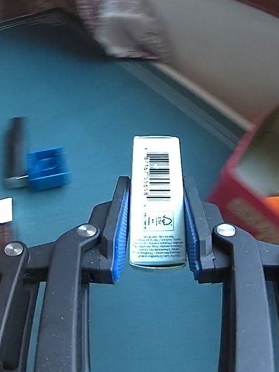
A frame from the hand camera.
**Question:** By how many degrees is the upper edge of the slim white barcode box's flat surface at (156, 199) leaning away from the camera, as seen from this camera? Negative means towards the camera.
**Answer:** 20

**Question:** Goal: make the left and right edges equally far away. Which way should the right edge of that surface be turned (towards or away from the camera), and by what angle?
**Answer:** Turn it towards the camera by 4 degrees

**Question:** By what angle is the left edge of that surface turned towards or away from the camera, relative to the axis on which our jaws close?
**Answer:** Towards the camera by 2 degrees

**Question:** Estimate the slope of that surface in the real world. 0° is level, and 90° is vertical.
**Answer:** 11 degrees

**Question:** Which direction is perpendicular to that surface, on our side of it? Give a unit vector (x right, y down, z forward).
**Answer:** (0.00, -0.39, -0.92)

